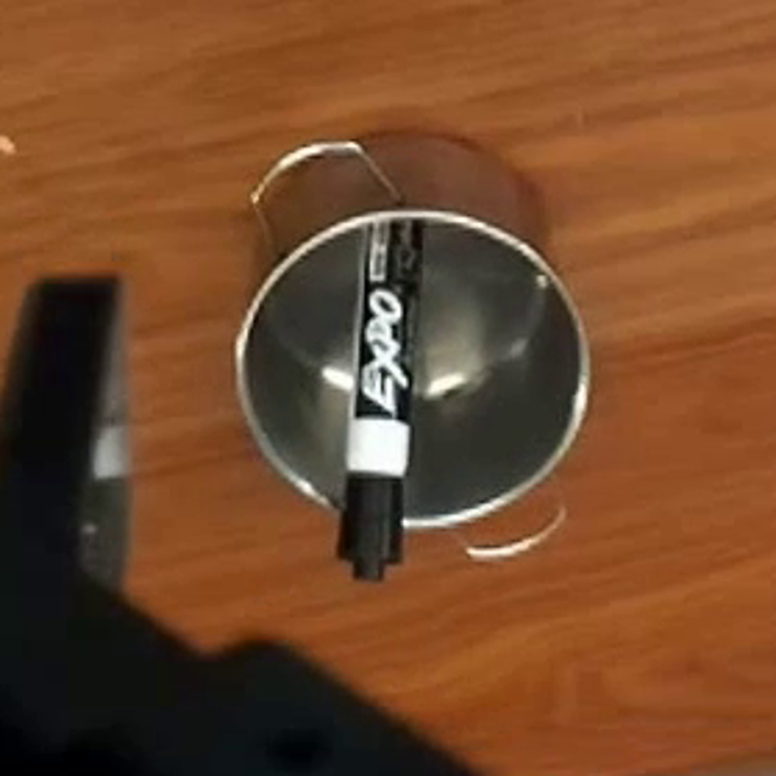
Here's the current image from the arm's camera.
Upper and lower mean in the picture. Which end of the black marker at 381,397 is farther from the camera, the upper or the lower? upper
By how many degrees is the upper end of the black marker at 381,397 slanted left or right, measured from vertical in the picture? 4 deg right
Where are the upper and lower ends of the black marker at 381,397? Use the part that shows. 393,219 and 368,580
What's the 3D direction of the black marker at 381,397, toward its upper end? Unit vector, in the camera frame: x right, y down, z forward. [0.07, -0.98, 0.16]
